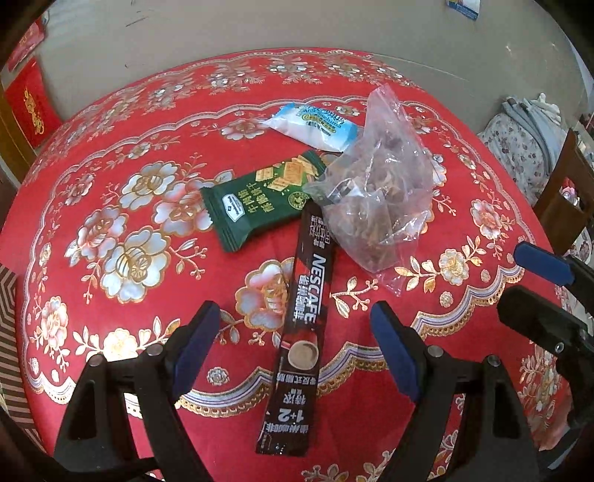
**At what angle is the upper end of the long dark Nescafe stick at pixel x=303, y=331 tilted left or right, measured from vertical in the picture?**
9° right.

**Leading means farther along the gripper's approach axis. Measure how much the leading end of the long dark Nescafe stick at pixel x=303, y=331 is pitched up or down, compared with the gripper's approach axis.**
45° up.

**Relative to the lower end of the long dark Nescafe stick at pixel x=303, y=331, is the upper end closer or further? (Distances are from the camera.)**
Further.

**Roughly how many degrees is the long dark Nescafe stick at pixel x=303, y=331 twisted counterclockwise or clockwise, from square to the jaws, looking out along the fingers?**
13° clockwise.

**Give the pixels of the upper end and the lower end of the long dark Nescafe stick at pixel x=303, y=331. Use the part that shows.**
x=321, y=200 and x=280, y=457

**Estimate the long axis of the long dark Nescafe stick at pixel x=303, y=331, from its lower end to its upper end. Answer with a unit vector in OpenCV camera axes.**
x=0.16, y=-0.85, z=0.50

